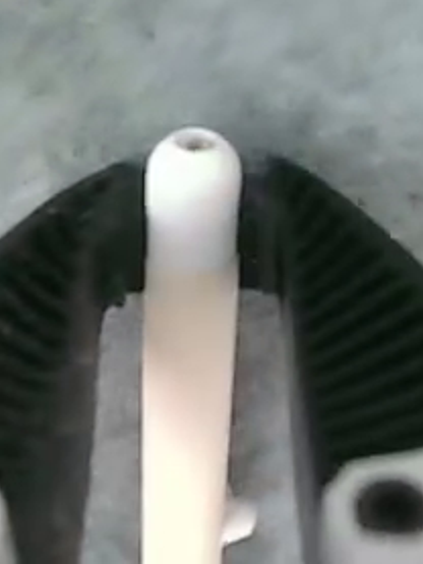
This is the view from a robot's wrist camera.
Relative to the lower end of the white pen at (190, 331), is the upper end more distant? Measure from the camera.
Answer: no
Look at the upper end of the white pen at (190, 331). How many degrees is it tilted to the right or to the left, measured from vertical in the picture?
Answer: 2° right
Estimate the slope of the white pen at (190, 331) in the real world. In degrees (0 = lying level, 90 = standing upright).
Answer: 1°
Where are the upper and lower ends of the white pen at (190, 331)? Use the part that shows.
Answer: (196, 129) and (183, 563)
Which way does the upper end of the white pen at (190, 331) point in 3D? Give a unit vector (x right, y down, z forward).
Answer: (0.03, -0.81, -0.59)
